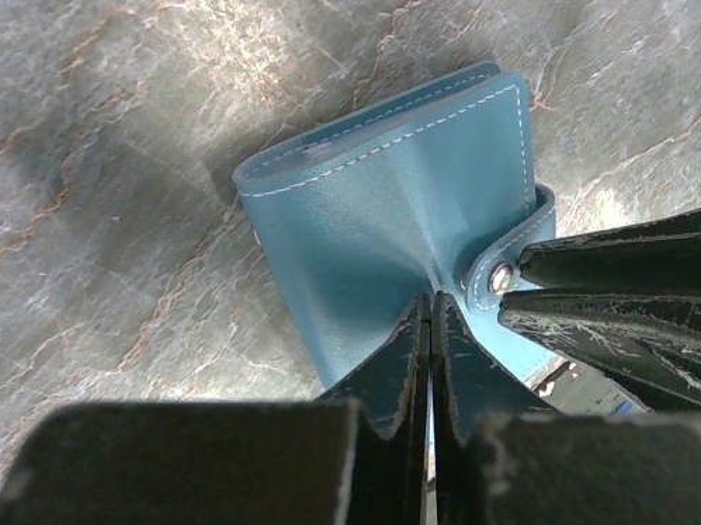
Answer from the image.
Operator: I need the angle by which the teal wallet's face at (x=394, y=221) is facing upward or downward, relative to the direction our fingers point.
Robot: 22 deg upward
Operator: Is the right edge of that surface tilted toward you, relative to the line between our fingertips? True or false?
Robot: false
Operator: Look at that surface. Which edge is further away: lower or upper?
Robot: the lower edge
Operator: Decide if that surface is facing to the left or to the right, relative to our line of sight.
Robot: to the right
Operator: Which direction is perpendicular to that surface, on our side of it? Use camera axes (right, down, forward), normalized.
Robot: x=0.42, y=0.43, z=-0.80
